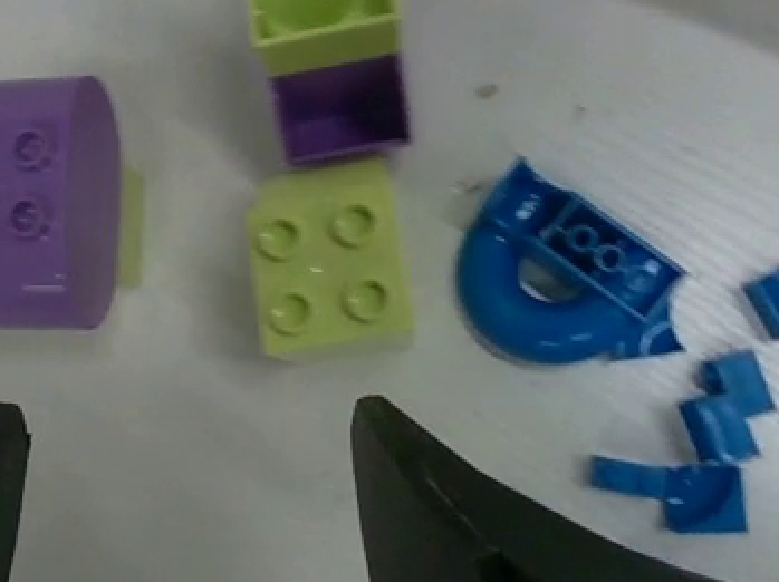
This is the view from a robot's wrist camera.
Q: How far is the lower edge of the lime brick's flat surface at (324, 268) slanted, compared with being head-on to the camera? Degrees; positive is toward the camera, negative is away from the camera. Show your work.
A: Normal (right, down, forward): [-0.01, -0.08, -1.00]
Result: 6
